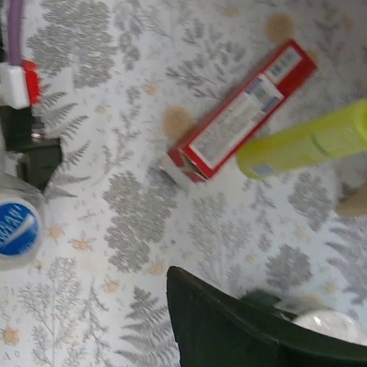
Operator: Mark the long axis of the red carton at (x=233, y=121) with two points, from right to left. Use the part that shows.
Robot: (x=306, y=51) and (x=173, y=179)
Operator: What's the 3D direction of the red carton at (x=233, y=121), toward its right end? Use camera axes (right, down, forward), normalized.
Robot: (0.67, -0.67, 0.32)
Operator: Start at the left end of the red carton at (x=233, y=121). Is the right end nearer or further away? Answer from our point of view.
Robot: Further away.
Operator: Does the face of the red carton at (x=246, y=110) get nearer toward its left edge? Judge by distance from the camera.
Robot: Yep.
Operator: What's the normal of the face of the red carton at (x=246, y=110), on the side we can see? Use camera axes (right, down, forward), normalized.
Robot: (0.36, -0.11, -0.93)
